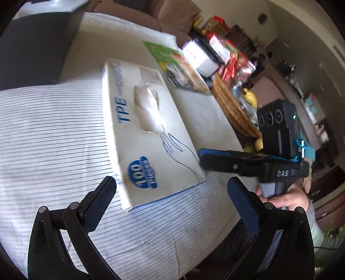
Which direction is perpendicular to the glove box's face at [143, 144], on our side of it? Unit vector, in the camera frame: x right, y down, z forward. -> x=0.58, y=-0.47, z=-0.66
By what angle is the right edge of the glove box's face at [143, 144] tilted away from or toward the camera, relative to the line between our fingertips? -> Away from the camera by 34°.
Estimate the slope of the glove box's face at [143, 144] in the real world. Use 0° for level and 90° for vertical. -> 1°.
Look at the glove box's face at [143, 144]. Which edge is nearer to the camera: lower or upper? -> The lower edge.
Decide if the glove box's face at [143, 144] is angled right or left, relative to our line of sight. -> Right.
